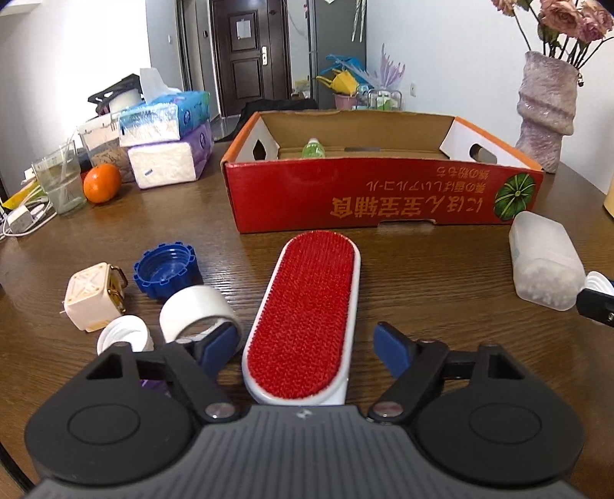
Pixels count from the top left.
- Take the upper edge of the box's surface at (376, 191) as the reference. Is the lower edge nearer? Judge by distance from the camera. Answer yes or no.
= No
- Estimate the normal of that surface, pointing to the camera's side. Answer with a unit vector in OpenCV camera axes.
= x=0.04, y=0.66, z=-0.75
